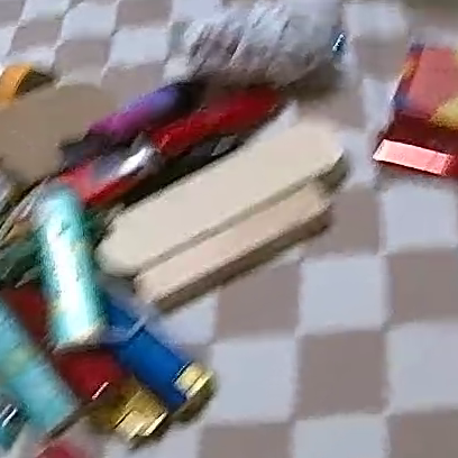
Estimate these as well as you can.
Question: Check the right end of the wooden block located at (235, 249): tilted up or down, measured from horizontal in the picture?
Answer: Up

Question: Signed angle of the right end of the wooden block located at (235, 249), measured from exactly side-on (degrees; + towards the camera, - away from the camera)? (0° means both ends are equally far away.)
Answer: -10

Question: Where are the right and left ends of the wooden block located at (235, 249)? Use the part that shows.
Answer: (330, 198) and (140, 300)

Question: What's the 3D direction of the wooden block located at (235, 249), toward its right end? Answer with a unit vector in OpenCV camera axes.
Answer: [0.87, -0.47, 0.17]

